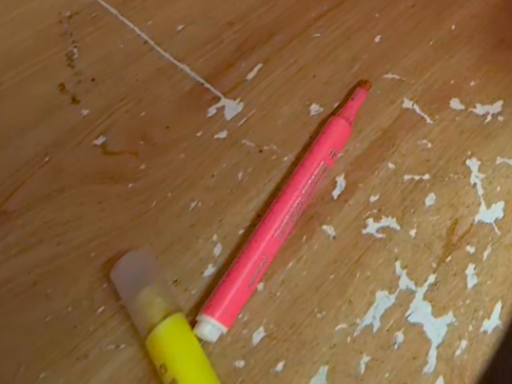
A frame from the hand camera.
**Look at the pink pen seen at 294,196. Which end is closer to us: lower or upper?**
The lower end.

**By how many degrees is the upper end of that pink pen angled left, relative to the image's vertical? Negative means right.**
-33

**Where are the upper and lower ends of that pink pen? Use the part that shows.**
368,81 and 201,340

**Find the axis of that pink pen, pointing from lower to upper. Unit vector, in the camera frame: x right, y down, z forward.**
x=0.54, y=-0.82, z=0.21

